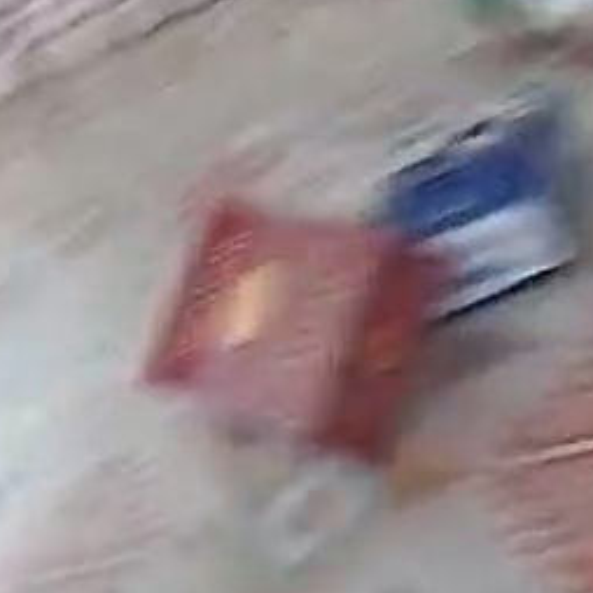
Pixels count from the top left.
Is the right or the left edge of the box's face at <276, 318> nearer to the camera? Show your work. Normal (right, down, forward): (-0.73, -0.39, -0.56)
Result: The right edge
